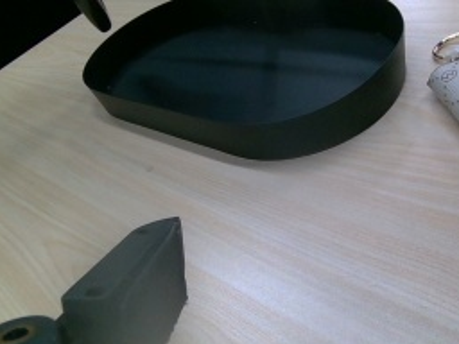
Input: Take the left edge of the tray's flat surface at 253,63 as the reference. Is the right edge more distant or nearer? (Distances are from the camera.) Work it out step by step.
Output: Normal (right, down, forward): x=-0.40, y=-0.66, z=-0.63
Result: Nearer.
